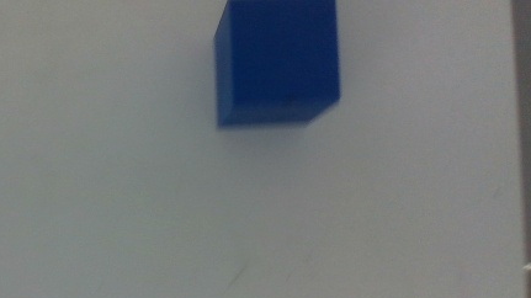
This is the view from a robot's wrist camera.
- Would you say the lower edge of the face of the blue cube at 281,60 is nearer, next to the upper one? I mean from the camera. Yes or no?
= yes
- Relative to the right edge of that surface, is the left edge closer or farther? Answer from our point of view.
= closer
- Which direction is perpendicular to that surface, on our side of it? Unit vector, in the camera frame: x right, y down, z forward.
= (0.18, -0.17, -0.97)
